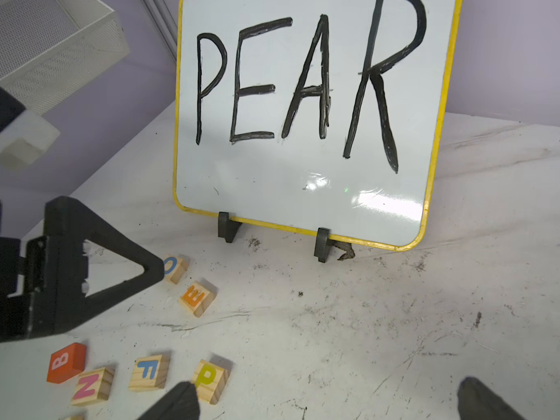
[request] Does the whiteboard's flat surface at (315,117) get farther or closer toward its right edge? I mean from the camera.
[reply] Closer.
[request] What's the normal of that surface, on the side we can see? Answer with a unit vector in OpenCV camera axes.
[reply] (-0.52, 0.00, -0.86)
